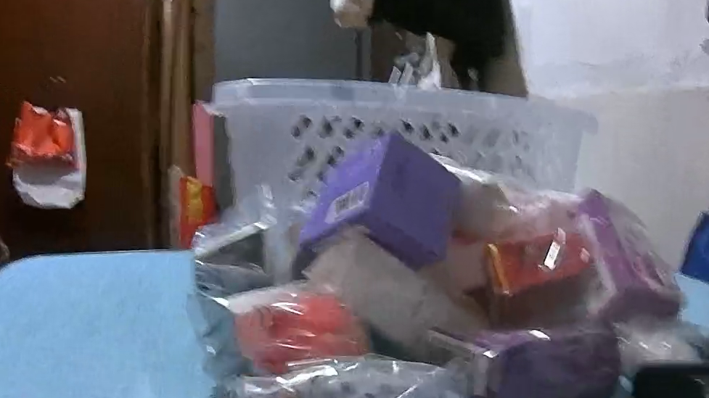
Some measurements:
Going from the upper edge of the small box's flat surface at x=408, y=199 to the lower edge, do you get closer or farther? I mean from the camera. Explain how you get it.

Normal (right, down, forward): [0.52, -0.36, -0.77]
Result: closer

